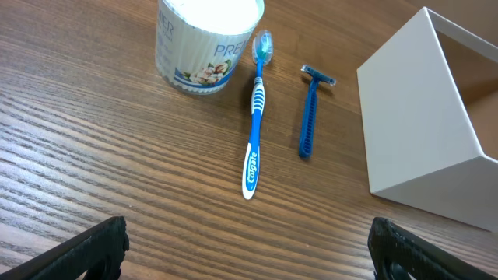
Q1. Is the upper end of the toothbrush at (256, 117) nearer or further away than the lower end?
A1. Further away

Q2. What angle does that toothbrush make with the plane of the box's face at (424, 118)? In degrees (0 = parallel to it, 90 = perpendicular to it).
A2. 4°

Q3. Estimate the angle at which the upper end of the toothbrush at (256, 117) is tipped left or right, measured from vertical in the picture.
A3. Right by 5°

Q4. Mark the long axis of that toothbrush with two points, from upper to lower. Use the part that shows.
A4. (263, 30) and (249, 199)

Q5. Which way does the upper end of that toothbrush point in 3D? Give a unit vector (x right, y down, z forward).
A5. x=0.09, y=-0.87, z=0.49

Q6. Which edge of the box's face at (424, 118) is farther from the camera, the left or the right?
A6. Left

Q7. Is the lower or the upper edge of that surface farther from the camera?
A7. Upper

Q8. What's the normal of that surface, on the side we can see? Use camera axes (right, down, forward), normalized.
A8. x=-0.93, y=-0.30, z=-0.23

